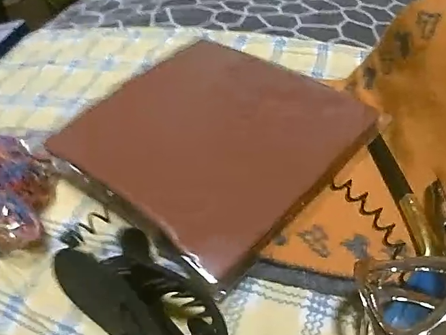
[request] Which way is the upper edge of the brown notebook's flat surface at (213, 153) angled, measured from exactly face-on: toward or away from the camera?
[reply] Away from the camera
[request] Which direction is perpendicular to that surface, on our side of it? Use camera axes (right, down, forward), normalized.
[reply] [-0.06, -0.70, -0.71]
